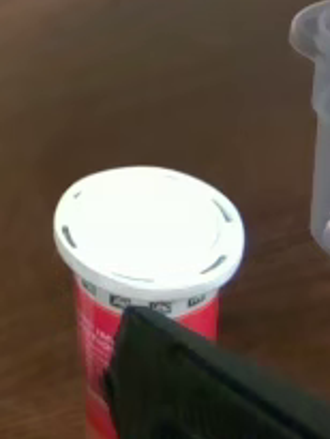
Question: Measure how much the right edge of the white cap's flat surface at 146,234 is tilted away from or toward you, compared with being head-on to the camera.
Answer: 4 deg away from me.

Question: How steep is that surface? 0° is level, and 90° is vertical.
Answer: 8 deg.

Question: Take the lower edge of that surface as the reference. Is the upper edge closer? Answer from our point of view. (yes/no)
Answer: No.

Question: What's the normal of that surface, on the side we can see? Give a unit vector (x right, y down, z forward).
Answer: (0.06, -0.62, -0.78)

